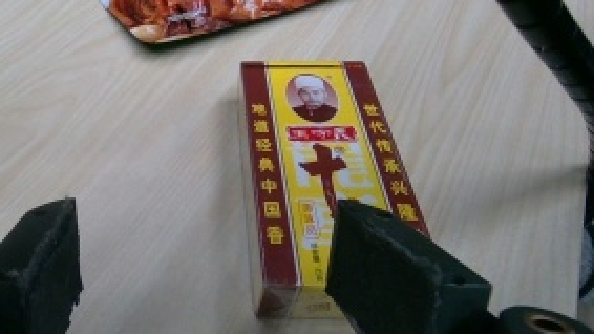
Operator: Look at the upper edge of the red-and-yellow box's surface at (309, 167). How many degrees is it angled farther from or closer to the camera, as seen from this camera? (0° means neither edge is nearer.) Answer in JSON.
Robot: {"direction": "farther", "degrees": 44}
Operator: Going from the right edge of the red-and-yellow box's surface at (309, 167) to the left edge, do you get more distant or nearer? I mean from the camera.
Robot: Nearer
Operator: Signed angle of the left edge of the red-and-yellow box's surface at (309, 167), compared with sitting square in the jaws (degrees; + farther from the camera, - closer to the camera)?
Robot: 2
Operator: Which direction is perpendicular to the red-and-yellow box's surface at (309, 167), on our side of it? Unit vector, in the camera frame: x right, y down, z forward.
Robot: (0.18, -0.68, -0.71)
